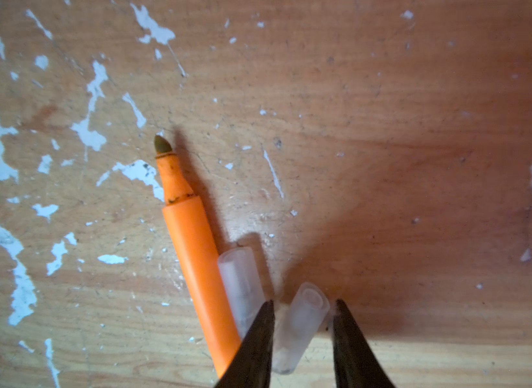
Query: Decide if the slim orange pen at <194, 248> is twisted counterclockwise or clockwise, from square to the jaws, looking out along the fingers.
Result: Counterclockwise
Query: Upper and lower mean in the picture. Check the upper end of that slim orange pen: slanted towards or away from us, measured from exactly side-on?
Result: Towards us
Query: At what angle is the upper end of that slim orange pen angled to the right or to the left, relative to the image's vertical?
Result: To the left by 17 deg
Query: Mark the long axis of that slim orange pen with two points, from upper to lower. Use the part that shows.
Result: <160, 135> and <231, 369>
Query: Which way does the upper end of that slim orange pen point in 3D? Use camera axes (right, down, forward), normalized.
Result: [-0.27, -0.96, -0.08]
